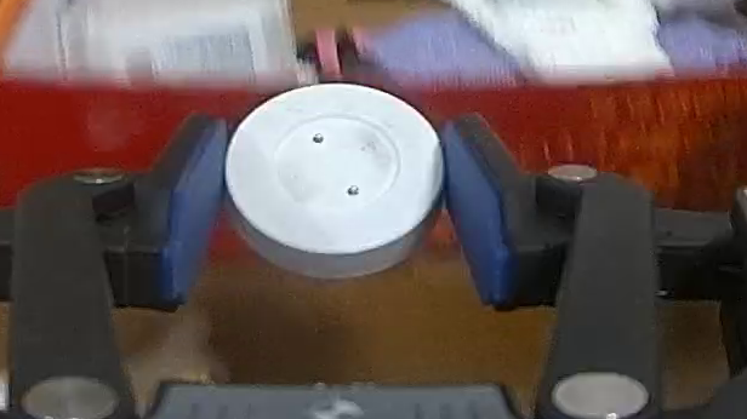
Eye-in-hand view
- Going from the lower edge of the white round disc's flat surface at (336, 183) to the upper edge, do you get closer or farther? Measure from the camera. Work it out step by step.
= Normal (right, down, forward): (0.00, -0.51, -0.86)
Result: farther
